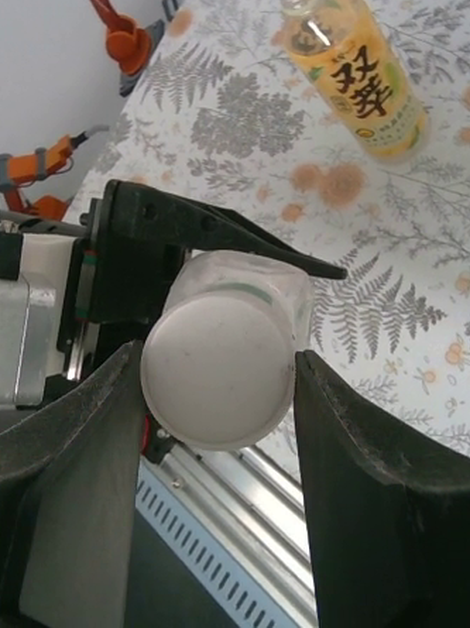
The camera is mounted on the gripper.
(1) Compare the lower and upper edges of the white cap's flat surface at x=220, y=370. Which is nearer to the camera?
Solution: The upper edge.
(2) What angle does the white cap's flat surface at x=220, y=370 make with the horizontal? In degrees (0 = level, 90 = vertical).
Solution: 37°.
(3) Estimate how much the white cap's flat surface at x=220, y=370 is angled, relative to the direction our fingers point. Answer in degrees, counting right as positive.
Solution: -4
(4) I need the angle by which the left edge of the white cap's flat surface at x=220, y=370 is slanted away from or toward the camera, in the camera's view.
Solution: 3° away from the camera.
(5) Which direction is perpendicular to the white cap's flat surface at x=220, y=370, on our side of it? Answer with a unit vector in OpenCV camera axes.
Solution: x=-0.03, y=0.12, z=-0.99
